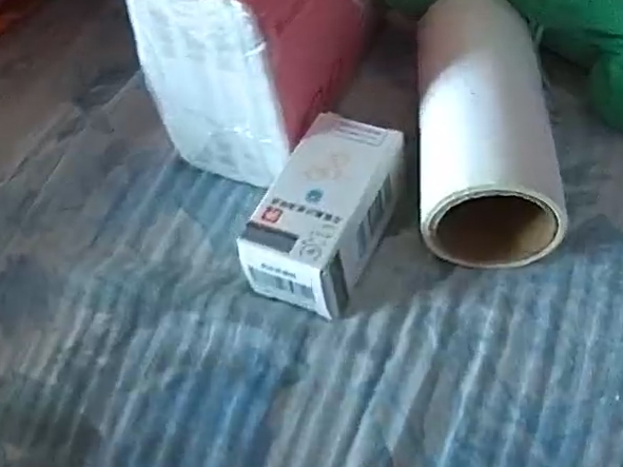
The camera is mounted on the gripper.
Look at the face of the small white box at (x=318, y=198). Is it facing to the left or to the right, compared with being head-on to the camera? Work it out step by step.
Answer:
Normal (right, down, forward): [-0.15, -0.57, -0.81]
Result: To the left.
